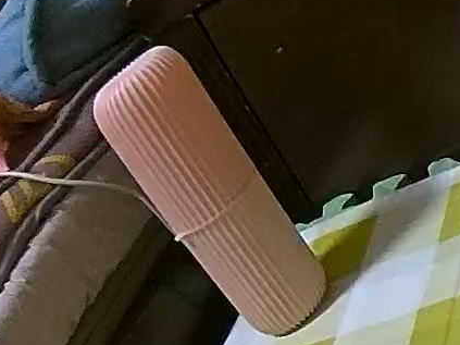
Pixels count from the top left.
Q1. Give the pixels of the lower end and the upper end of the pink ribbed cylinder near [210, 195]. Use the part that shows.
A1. [302, 323] and [124, 67]

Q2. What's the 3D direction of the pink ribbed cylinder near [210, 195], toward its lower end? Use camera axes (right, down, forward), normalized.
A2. [0.56, 0.77, 0.30]

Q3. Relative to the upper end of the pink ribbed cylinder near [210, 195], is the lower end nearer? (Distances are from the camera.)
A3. No.

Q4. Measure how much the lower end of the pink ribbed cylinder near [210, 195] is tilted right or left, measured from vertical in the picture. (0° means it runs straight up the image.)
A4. Right by 35 degrees.

